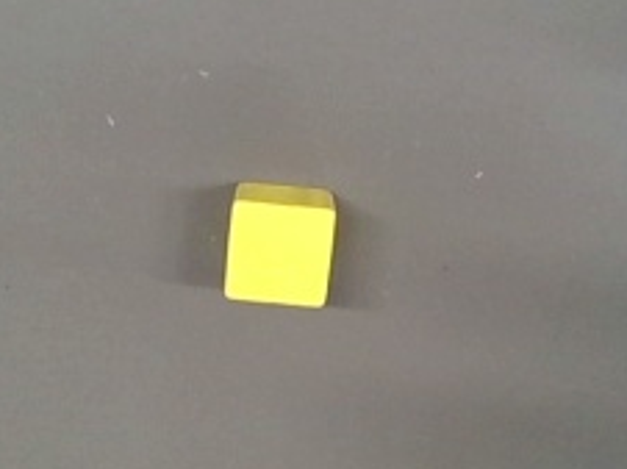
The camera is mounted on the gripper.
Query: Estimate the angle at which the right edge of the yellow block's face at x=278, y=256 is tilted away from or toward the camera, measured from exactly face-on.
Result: 2° toward the camera
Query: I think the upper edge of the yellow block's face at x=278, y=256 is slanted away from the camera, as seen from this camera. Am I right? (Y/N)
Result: N
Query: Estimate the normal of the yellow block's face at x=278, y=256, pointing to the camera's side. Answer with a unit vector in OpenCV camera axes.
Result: [0.00, 0.21, -0.98]
